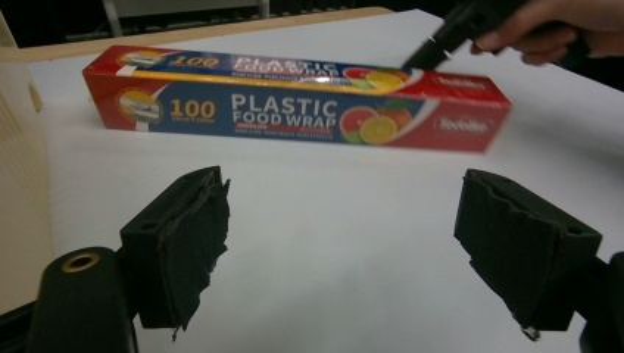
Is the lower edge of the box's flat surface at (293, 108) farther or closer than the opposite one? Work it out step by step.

Normal (right, down, forward): [0.00, 0.63, -0.77]
Result: Farther

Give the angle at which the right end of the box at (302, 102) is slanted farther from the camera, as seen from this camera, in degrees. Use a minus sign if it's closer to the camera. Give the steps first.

Ends: right (506, 124); left (83, 81)
Axis, left to right (right, down, forward): [0.99, 0.09, 0.05]
Result: 0

